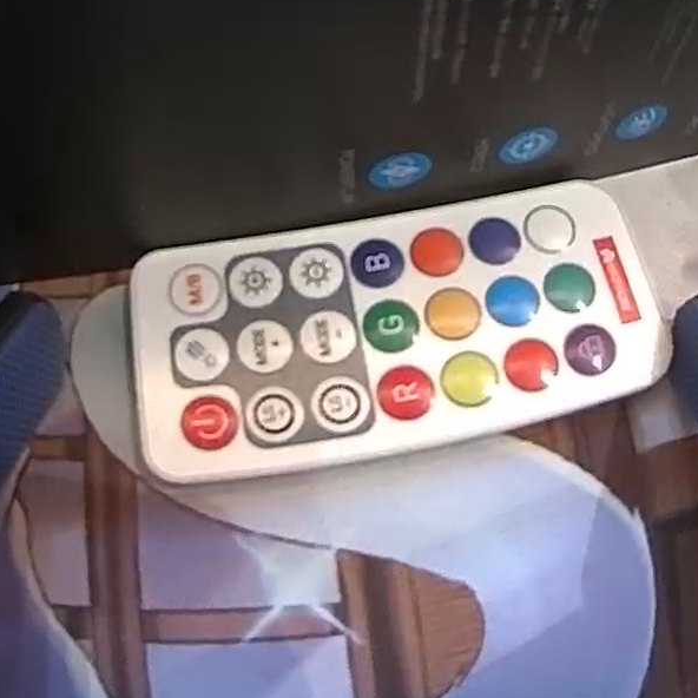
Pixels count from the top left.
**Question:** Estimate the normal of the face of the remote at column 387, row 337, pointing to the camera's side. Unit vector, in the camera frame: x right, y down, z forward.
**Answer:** [-0.01, -0.26, -0.96]

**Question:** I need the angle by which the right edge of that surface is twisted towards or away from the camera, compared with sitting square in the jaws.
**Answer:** 0°

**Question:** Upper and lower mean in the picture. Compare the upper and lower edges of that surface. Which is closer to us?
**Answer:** lower

